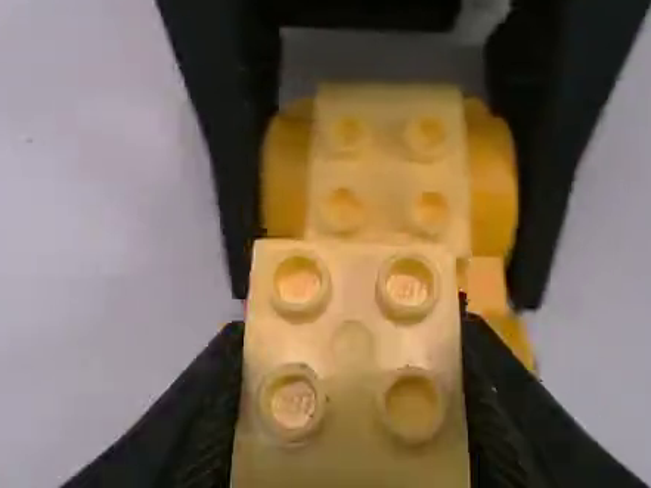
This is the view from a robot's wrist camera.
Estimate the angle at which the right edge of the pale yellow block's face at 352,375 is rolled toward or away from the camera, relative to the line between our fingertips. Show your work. Normal (right, down, forward): x=-0.03, y=-0.31, z=-0.95
Line between the fingertips: x=1.00, y=0.00, z=-0.05
Result: 1° away from the camera.
